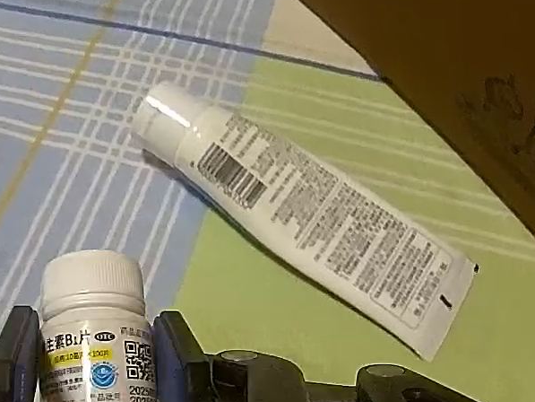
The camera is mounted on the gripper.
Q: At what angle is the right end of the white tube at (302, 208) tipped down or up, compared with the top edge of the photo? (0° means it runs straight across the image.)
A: Down by 34 degrees
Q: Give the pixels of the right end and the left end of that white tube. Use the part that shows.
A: (460, 316) and (141, 103)
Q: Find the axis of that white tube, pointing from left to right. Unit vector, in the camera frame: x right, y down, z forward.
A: (0.83, 0.55, -0.04)
